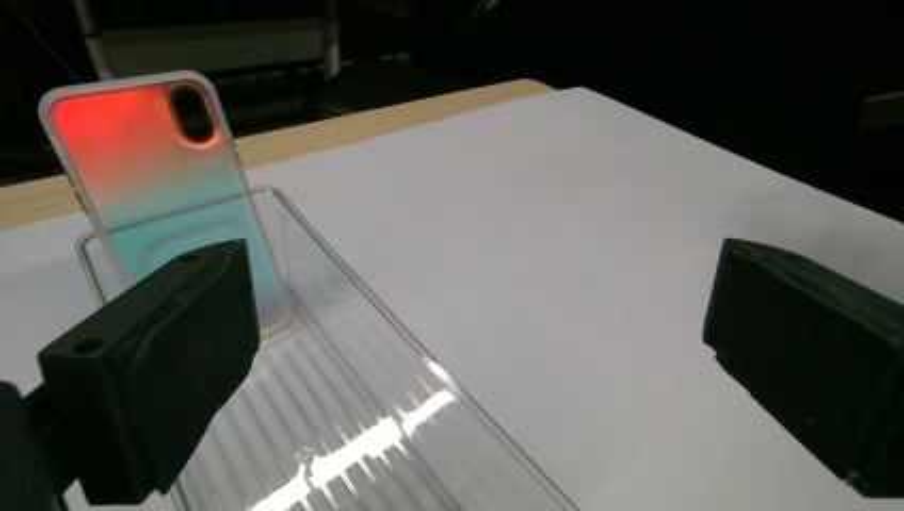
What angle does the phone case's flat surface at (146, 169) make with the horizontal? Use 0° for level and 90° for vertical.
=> 66 deg
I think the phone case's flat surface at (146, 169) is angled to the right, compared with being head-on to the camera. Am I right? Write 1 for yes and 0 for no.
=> 1
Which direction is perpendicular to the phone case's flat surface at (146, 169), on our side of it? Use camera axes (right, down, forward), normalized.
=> x=0.67, y=0.18, z=-0.72
